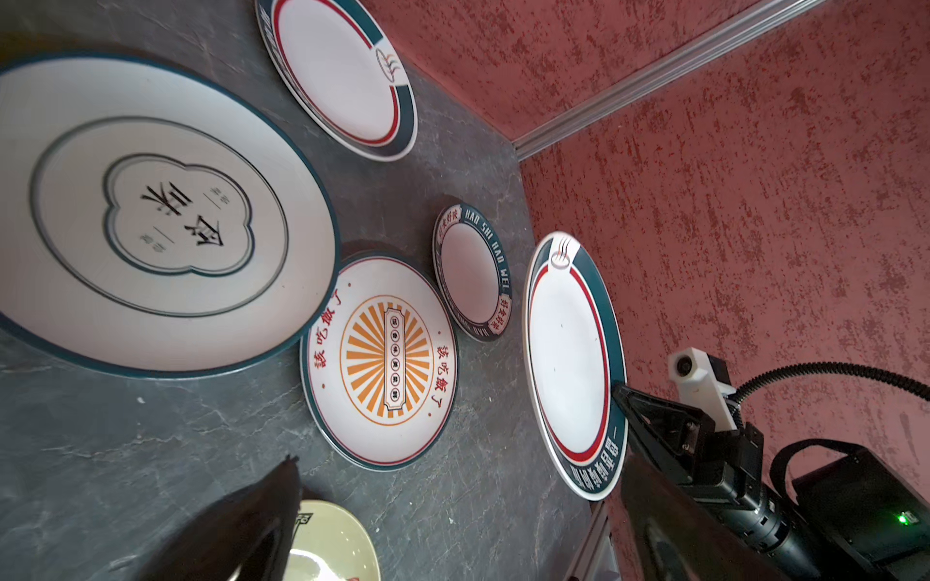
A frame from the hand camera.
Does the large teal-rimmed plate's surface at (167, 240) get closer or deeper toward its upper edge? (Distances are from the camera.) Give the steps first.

Normal (right, down, forward): (0.77, -0.24, -0.59)
Result: deeper

